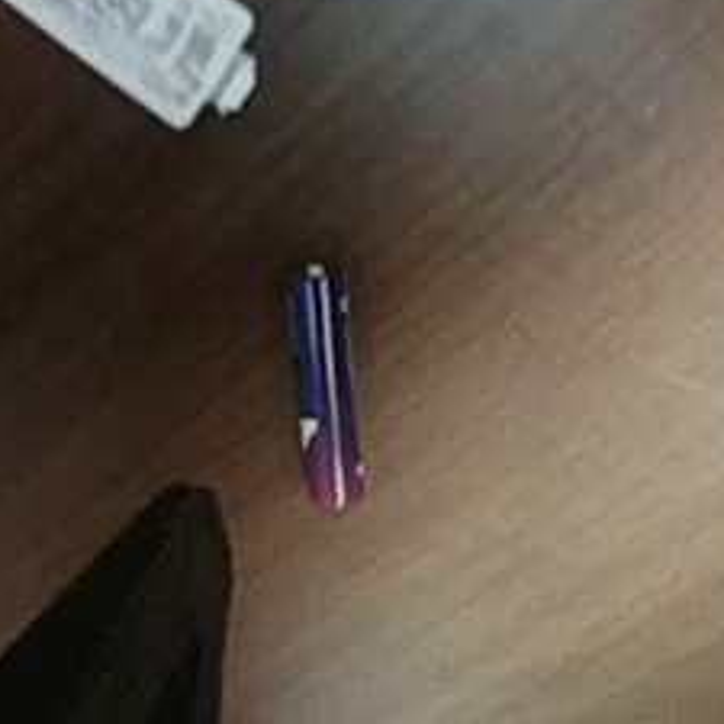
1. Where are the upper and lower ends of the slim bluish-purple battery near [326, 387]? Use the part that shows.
[317, 265] and [336, 509]
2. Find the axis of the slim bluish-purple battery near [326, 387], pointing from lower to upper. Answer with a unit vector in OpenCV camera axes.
x=-0.07, y=-0.98, z=-0.20
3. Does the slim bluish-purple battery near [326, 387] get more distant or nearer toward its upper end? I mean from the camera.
Nearer.
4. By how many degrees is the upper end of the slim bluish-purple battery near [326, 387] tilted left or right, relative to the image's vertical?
5 deg left.
